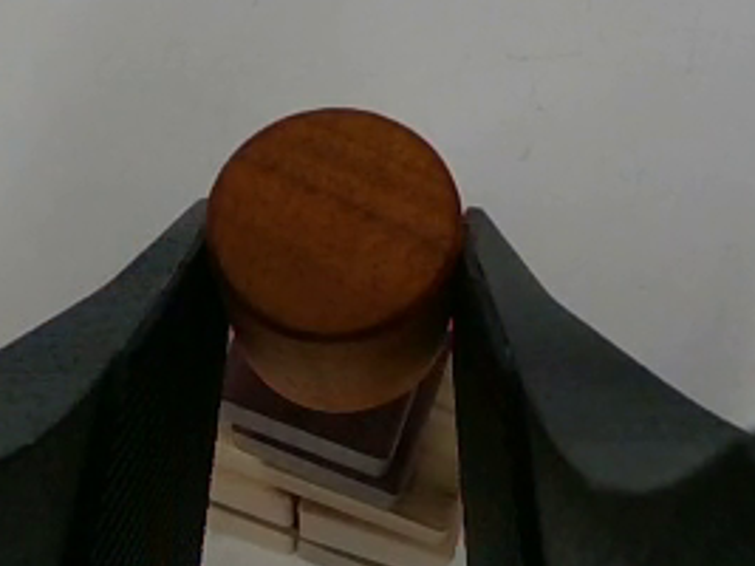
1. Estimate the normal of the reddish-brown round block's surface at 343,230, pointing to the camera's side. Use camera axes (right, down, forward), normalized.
x=0.06, y=-0.45, z=-0.89
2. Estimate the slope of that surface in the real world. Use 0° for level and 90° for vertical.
6 deg
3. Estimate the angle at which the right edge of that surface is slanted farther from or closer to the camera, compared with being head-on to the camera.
Farther by 2 deg
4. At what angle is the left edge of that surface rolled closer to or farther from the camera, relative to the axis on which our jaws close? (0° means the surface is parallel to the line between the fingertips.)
Closer by 4 deg
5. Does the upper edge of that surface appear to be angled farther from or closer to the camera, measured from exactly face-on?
Farther
